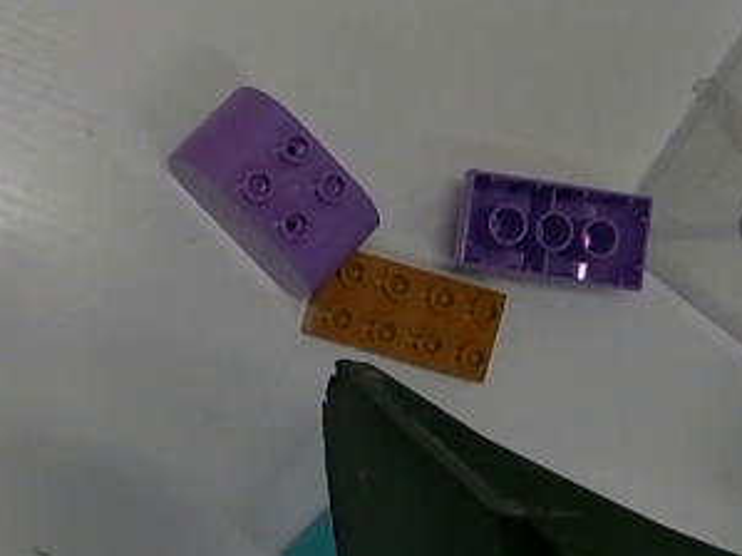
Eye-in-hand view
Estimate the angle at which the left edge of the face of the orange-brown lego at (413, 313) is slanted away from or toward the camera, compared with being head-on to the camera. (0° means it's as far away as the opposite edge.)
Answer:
27 degrees toward
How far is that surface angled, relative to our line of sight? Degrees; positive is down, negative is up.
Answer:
-1
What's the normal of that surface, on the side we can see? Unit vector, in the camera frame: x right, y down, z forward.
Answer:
x=0.42, y=-0.05, z=-0.91
